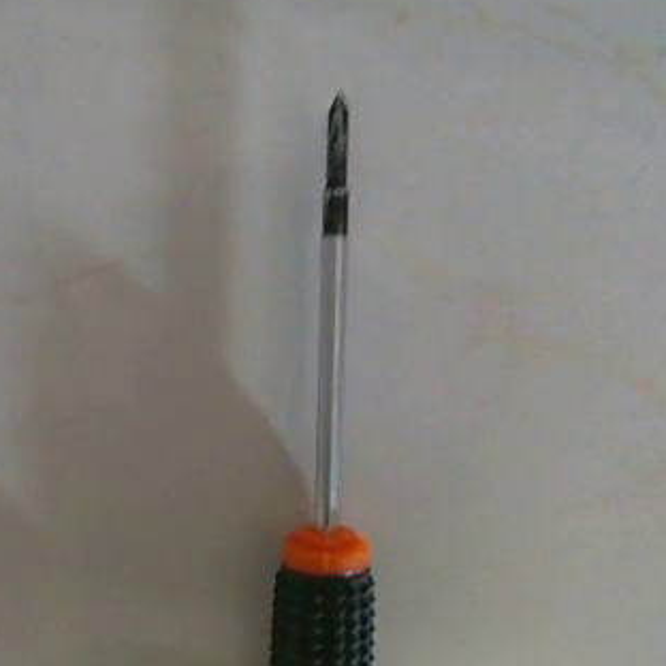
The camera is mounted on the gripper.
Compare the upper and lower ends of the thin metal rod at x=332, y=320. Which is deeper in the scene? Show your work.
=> Ends: lower x=326, y=528; upper x=338, y=94
Axis, upper to lower (right, down, forward): x=-0.01, y=0.99, z=0.15
Result: The lower end.
